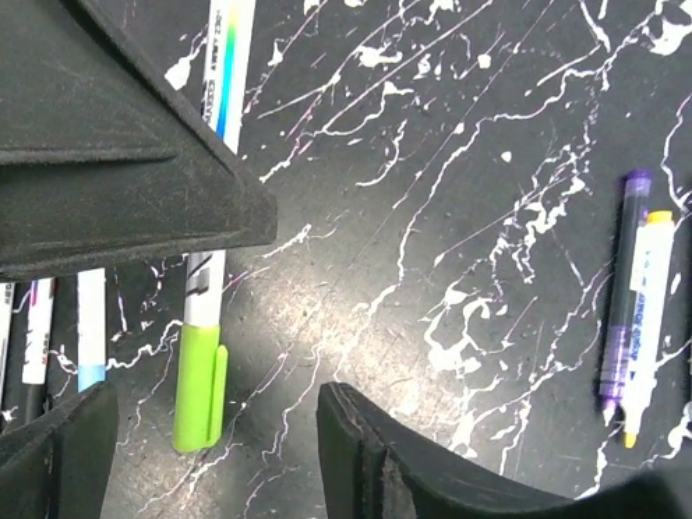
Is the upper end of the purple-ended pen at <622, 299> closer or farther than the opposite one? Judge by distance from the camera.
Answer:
farther
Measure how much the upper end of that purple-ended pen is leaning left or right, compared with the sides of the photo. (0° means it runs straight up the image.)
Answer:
7 degrees right
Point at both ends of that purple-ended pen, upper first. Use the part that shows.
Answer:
<637, 170> and <608, 423>
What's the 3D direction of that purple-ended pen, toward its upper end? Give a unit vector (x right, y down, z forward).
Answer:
[0.12, -0.98, 0.17]
